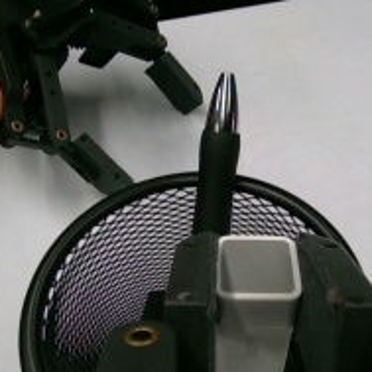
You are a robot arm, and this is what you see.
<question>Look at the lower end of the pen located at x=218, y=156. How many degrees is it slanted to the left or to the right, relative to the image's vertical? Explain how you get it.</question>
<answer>Ends: lower x=209, y=235; upper x=227, y=73
Result: Left by 6°</answer>
